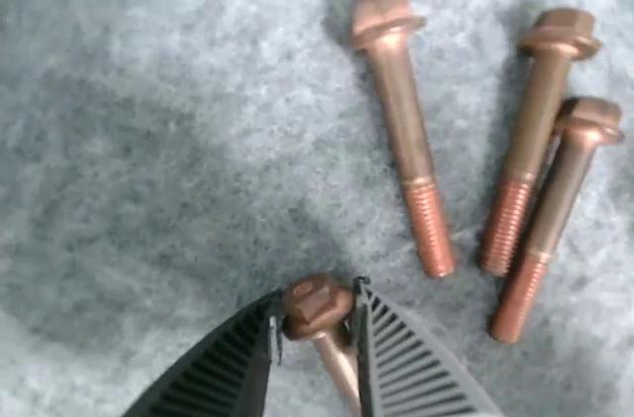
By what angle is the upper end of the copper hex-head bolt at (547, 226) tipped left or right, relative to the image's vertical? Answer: right by 21°
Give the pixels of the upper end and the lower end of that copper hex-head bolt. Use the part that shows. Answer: (597, 98) and (501, 341)
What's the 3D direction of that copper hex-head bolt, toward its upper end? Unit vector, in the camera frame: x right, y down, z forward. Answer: x=0.33, y=-0.94, z=-0.03
